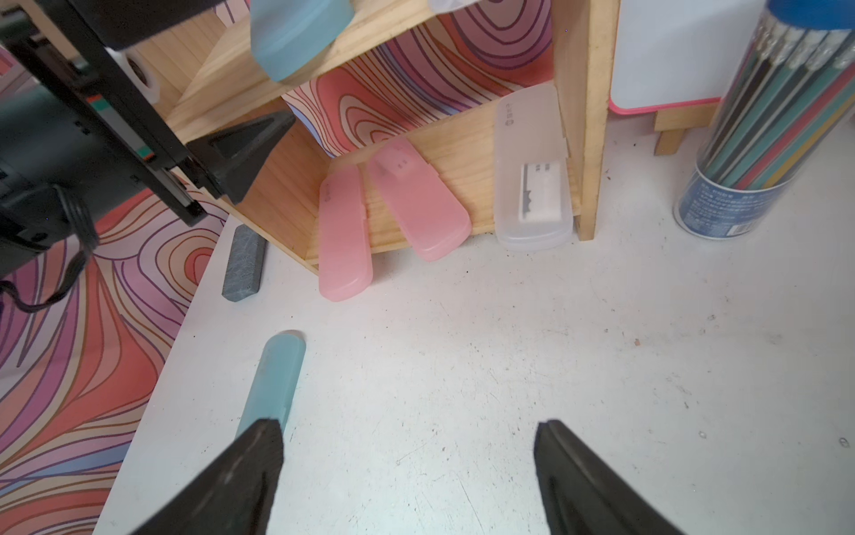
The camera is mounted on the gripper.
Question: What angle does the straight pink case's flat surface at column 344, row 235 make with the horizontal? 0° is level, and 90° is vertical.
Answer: 1 degree

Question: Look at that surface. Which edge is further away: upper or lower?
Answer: the upper edge

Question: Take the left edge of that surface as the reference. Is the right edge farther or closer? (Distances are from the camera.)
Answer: closer

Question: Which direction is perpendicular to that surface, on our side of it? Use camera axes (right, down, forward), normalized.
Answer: (-0.35, -0.47, -0.81)

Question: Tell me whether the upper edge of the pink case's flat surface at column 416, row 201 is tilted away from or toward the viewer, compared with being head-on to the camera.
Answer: away from the viewer

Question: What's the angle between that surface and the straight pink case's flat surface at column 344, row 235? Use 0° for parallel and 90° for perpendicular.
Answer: 3 degrees

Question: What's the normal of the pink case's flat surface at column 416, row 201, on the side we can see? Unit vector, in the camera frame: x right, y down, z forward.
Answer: (-0.40, -0.44, -0.80)

